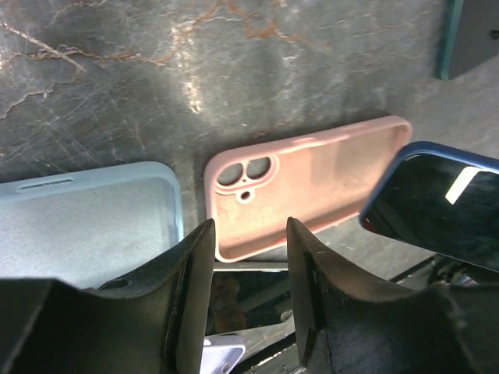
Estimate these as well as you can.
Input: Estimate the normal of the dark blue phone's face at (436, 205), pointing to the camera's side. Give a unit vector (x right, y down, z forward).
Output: x=-0.32, y=0.71, z=-0.63
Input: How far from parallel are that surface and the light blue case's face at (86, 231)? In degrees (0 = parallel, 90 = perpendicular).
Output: 45 degrees
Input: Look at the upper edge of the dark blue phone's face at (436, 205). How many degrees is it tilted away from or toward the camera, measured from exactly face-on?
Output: 48 degrees toward the camera
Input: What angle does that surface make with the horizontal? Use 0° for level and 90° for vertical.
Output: 47 degrees
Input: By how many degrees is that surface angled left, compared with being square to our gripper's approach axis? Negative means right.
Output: 18
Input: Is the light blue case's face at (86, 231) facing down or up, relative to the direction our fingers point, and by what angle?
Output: 13 degrees up
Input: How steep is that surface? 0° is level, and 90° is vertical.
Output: 3 degrees
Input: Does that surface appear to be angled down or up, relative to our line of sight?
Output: down
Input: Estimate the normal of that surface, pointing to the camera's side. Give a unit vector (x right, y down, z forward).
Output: x=0.42, y=0.55, z=-0.72
